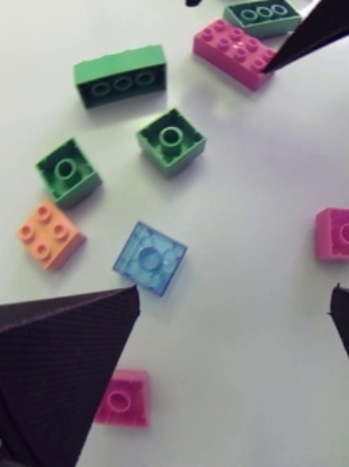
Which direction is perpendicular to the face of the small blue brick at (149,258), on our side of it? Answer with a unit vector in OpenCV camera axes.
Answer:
[-0.05, -0.14, -0.99]
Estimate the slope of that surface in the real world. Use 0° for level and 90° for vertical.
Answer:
3°
